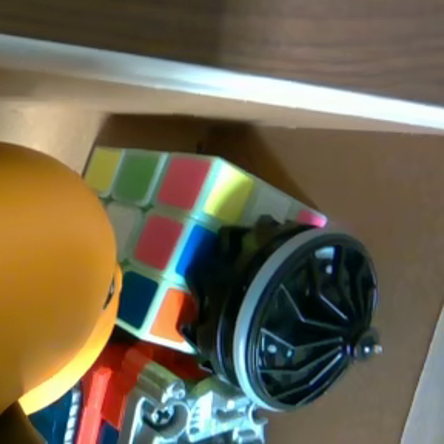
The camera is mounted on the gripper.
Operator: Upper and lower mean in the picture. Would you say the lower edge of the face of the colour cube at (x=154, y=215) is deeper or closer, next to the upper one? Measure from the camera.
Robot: Closer
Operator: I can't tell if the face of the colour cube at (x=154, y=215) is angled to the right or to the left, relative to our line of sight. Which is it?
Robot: To the left
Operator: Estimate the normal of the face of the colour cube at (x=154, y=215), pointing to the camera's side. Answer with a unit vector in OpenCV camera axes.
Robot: x=-0.53, y=-0.33, z=-0.78
